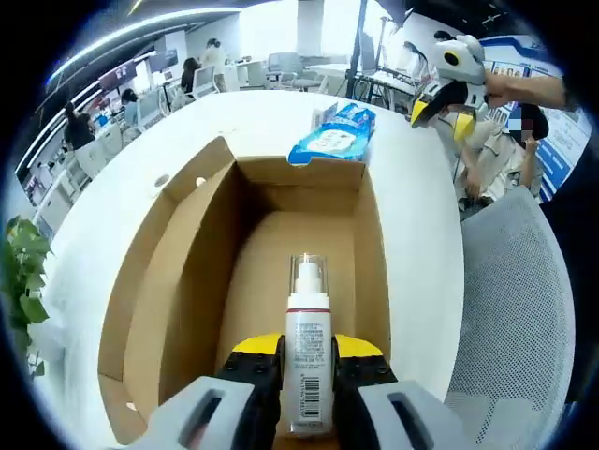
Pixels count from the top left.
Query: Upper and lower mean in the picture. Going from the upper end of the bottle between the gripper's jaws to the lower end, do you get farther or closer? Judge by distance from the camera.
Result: closer
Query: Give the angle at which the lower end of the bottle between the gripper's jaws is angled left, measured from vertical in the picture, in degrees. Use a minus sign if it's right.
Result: 0
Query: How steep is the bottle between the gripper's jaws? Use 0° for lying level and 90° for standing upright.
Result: 5 degrees
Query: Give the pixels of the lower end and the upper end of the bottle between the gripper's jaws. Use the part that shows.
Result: <309, 435> and <308, 254>
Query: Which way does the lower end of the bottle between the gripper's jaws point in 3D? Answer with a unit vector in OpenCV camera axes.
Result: x=-0.02, y=0.73, z=-0.69
